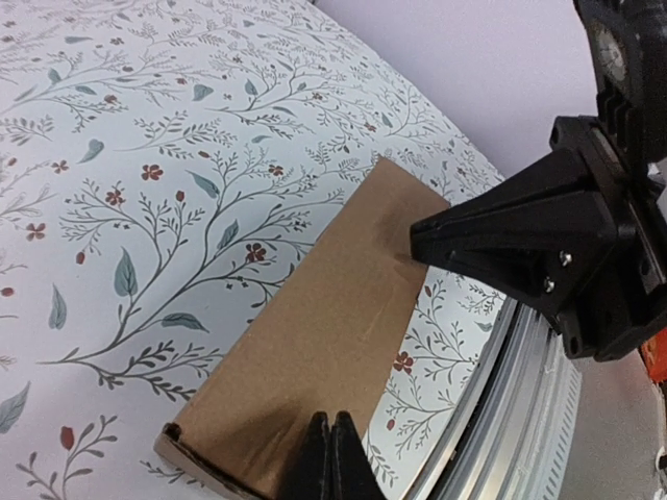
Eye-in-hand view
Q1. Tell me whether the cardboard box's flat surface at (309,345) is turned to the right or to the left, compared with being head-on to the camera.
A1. Right.

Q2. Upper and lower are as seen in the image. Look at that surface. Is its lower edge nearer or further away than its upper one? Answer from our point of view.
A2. Nearer.

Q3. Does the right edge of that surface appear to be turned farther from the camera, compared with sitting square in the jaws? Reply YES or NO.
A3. YES

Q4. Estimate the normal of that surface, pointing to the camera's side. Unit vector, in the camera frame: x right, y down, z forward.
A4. (0.44, -0.54, -0.72)

